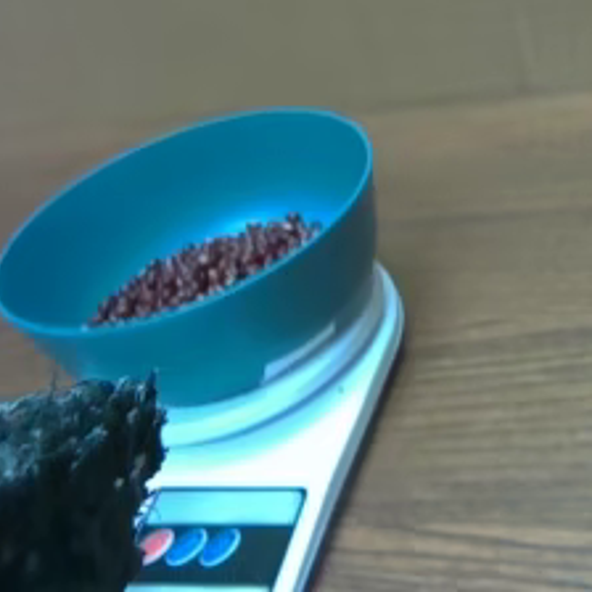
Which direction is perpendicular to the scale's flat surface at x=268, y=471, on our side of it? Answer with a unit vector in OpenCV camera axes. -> (-0.32, -0.71, -0.62)
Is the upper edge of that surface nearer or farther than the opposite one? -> Farther.
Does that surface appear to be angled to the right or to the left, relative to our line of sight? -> Left.
